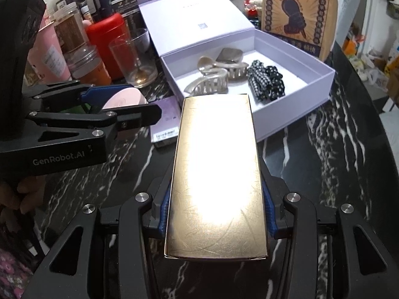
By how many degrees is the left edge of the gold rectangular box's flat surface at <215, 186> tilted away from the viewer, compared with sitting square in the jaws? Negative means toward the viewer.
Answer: 1
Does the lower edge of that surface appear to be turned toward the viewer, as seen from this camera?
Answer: Yep
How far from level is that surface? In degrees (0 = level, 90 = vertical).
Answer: 7°
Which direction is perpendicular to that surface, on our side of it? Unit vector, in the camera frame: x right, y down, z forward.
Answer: (-0.09, -0.50, -0.86)
